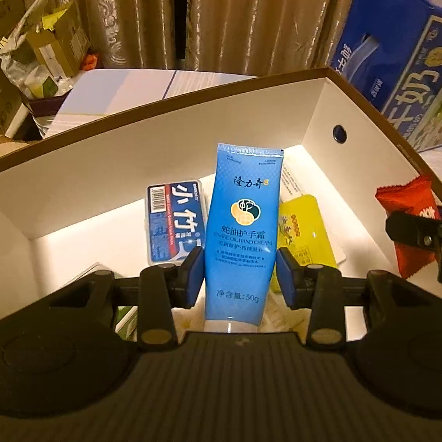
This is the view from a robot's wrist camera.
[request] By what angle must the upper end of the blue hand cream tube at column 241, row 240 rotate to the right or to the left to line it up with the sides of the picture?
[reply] turn it left by 5 degrees
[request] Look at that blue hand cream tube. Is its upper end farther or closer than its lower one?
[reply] farther
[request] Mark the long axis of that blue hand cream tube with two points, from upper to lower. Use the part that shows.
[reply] column 248, row 145 and column 233, row 334
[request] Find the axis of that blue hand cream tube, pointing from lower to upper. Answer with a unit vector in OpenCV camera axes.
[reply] x=0.11, y=-0.93, z=0.35
